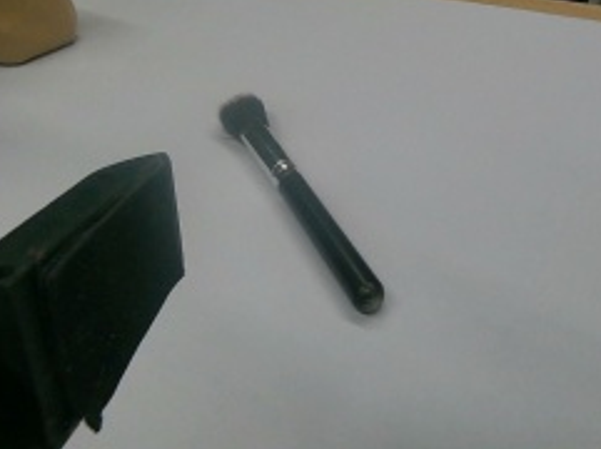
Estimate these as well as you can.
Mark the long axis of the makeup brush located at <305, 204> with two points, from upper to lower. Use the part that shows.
<232, 99> and <378, 309>
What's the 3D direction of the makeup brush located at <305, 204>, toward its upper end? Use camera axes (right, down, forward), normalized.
[-0.39, -0.59, 0.71]
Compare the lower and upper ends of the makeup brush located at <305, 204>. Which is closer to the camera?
the lower end
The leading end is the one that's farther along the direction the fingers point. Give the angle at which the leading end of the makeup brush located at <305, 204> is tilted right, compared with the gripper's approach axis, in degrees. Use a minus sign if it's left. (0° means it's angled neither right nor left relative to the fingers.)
-31
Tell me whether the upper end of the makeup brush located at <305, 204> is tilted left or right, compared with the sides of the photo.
left
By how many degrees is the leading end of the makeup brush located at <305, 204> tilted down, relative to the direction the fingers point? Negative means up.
-17
